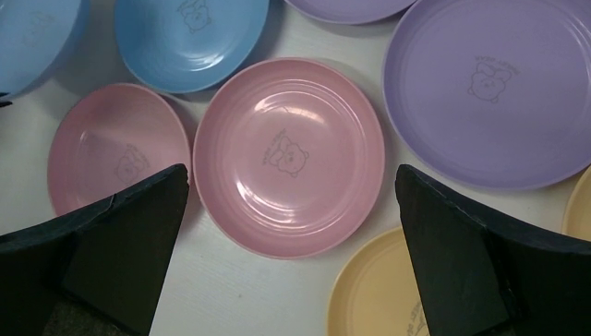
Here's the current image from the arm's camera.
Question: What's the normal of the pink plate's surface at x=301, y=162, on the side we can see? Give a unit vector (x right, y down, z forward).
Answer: [-0.29, 0.02, -0.96]

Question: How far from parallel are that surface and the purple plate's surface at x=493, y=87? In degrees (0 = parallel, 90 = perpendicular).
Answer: 1°.

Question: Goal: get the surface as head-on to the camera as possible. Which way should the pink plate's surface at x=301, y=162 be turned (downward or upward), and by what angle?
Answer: 0°.

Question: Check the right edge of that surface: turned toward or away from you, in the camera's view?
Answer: Toward.

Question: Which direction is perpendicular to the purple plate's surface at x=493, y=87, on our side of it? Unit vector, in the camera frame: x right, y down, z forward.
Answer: [-0.28, 0.03, -0.96]

